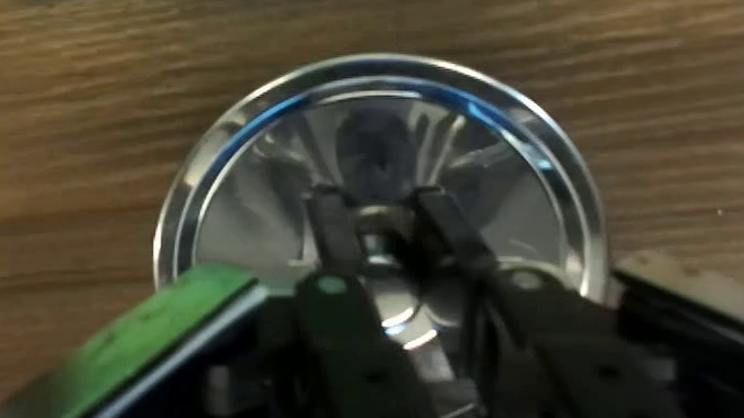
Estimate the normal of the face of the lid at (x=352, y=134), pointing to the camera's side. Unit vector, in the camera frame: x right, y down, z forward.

x=0.04, y=0.32, z=-0.95

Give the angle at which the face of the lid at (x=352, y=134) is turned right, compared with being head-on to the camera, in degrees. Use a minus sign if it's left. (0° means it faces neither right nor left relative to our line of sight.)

1

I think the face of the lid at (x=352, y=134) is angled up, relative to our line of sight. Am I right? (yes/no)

no

